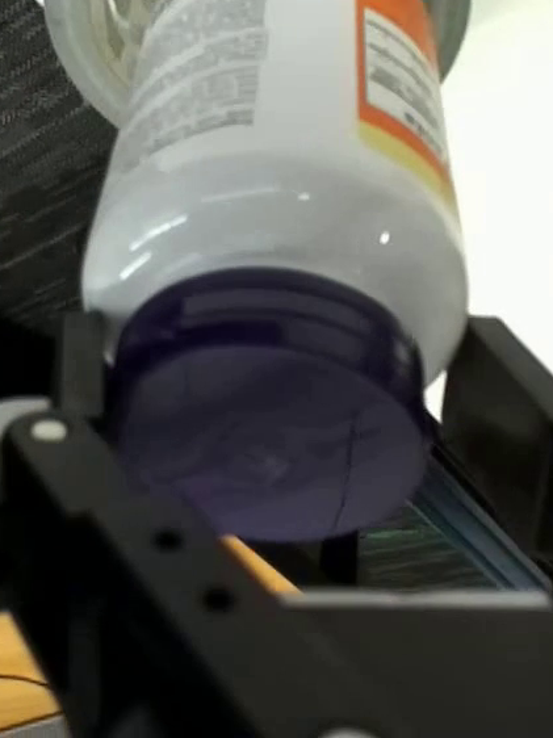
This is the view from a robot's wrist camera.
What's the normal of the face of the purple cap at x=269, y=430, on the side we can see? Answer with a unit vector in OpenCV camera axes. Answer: (0.03, 0.61, -0.79)
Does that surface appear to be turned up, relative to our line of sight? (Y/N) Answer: N
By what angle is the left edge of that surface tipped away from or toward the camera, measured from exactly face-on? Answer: 1° toward the camera
